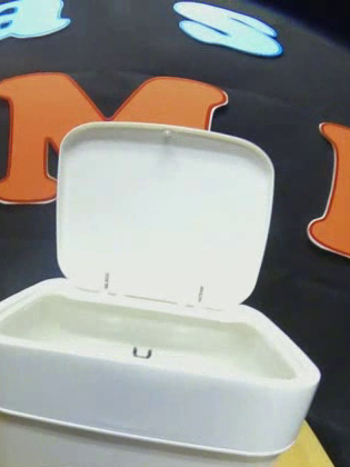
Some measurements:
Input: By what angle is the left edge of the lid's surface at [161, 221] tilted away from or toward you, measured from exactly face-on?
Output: 0 degrees
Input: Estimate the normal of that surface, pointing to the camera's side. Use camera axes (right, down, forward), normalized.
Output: x=0.04, y=0.12, z=-0.99
